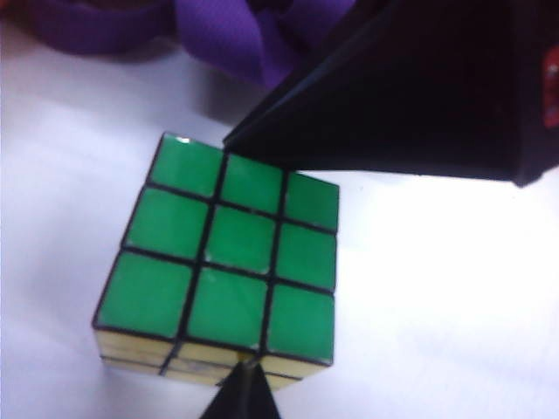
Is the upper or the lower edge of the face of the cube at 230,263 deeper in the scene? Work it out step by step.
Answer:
Normal (right, down, forward): [0.30, -0.45, -0.84]
Result: the upper edge
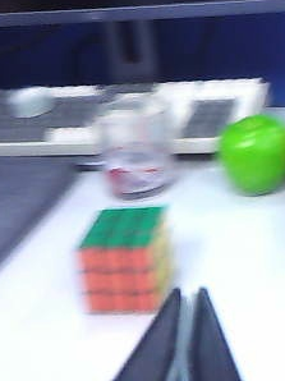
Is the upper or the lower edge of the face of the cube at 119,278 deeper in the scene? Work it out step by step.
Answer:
Normal (right, down, forward): [-0.22, 0.49, -0.85]
Result: the lower edge
